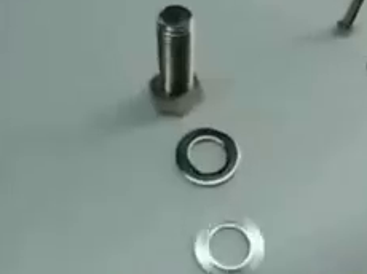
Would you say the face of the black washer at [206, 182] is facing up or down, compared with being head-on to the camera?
Up.
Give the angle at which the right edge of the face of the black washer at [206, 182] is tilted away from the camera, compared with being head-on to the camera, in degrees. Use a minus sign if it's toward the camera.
4
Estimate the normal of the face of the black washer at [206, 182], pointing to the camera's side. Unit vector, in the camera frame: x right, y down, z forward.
[0.01, -0.50, -0.87]
